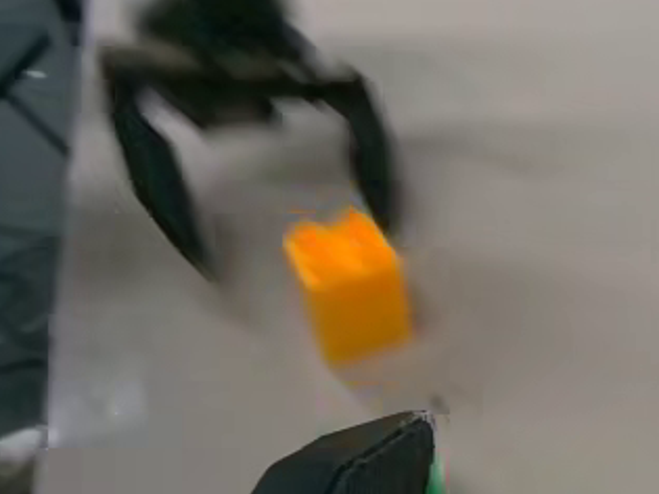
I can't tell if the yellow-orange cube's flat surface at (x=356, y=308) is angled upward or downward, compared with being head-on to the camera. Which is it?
Down

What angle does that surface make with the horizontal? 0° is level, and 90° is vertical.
90°

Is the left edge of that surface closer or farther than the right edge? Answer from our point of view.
Closer

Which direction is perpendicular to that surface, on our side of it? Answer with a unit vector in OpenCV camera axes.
x=0.27, y=0.50, z=-0.82

